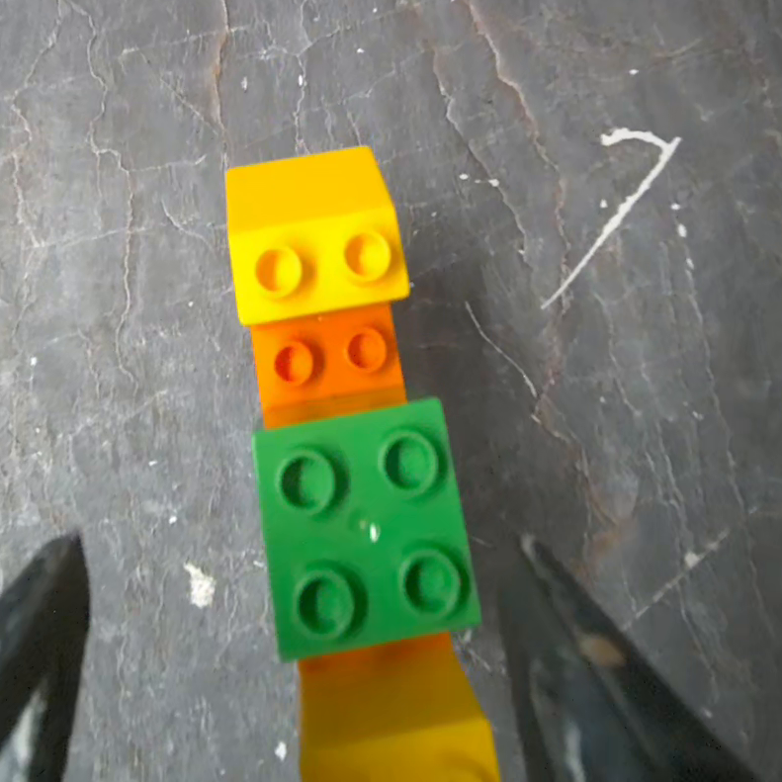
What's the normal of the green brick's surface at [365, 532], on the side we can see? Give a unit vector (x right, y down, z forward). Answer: x=0.14, y=0.09, z=-0.99
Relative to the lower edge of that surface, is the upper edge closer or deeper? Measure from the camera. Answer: Closer.
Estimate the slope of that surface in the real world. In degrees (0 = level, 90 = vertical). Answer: 2°.
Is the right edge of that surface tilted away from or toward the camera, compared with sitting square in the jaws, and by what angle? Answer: 1° away from the camera.
